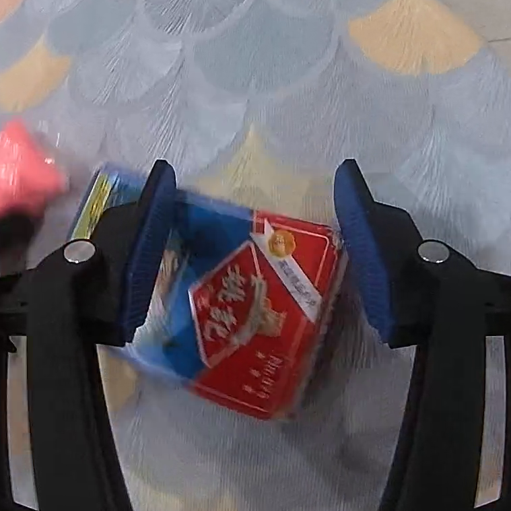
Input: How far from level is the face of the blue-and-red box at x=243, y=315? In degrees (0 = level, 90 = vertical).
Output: 3 degrees
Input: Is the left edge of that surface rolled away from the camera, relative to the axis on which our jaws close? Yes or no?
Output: yes
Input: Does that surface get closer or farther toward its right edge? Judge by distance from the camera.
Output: closer
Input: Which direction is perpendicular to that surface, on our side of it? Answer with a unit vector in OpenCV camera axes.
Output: (-0.22, -0.15, -0.96)
